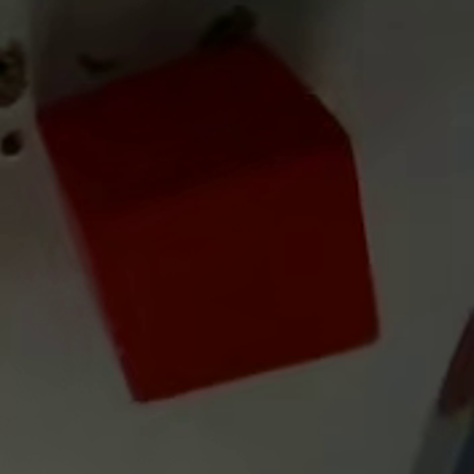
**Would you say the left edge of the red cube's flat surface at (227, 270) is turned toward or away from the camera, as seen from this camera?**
toward

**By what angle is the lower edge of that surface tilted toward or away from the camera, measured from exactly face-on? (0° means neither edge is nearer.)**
away by 31°

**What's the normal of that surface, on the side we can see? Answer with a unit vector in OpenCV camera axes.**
(0.29, 0.46, -0.84)

